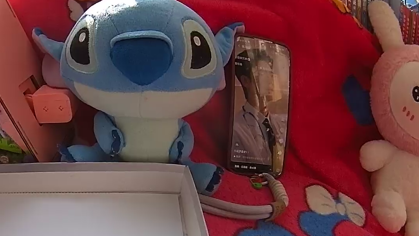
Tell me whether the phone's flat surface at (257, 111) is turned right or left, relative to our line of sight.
right

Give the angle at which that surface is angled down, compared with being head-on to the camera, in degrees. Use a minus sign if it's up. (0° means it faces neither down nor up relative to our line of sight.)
2

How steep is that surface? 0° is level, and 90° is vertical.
67 deg

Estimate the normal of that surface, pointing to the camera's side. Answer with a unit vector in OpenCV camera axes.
[0.23, 0.04, -0.97]

